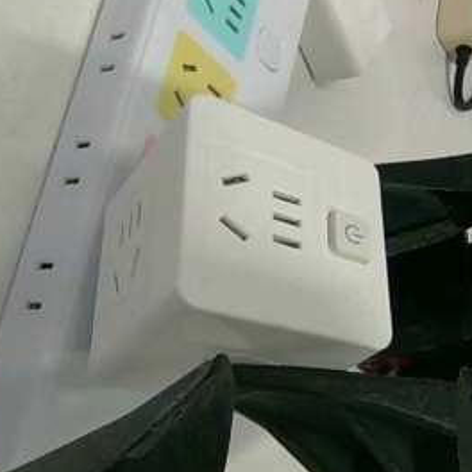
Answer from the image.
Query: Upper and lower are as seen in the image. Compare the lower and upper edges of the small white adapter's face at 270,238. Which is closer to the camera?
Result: Lower
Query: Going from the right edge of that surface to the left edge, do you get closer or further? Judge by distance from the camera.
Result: Closer
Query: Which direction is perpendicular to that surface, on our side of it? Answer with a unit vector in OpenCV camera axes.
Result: x=0.46, y=-0.42, z=-0.78
